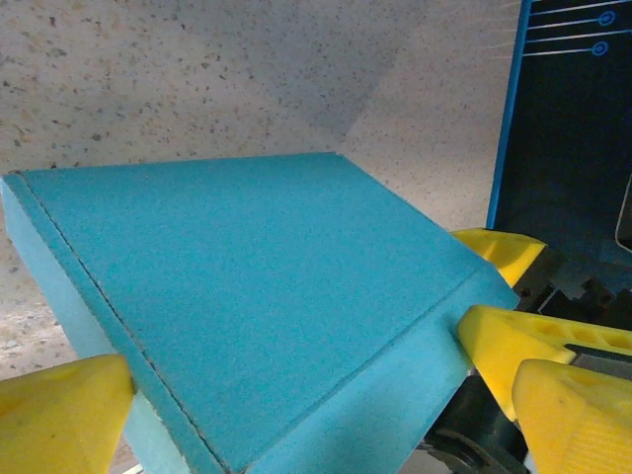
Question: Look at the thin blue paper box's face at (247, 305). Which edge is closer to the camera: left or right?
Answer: The left edge.

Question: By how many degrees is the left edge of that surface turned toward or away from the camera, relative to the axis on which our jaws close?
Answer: 18° toward the camera.

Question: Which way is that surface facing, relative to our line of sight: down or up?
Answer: Up.

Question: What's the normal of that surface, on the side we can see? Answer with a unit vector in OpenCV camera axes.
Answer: (0.31, -0.81, -0.49)

